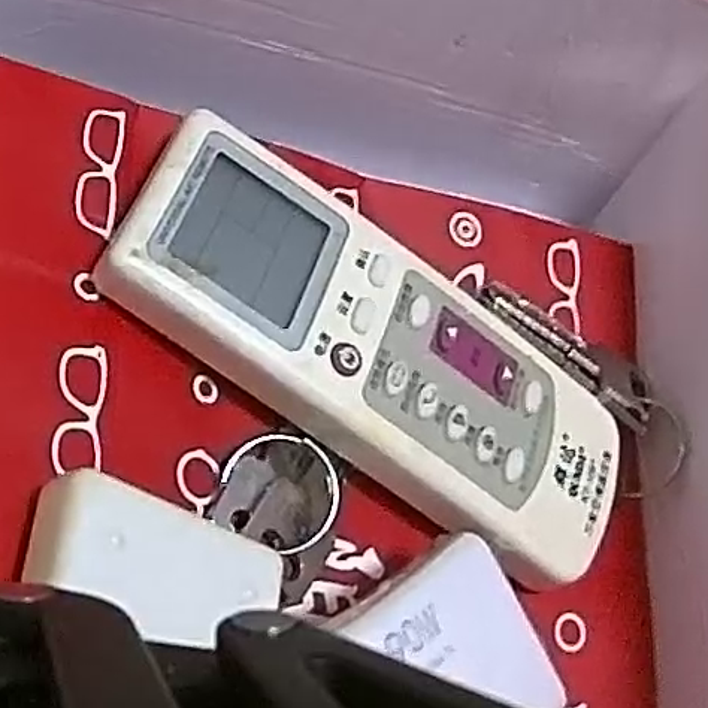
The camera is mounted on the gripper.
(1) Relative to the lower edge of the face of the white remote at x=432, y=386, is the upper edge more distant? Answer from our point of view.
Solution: Yes
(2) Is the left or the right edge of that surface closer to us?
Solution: Left
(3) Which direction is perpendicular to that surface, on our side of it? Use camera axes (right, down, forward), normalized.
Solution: x=0.57, y=-0.33, z=-0.75
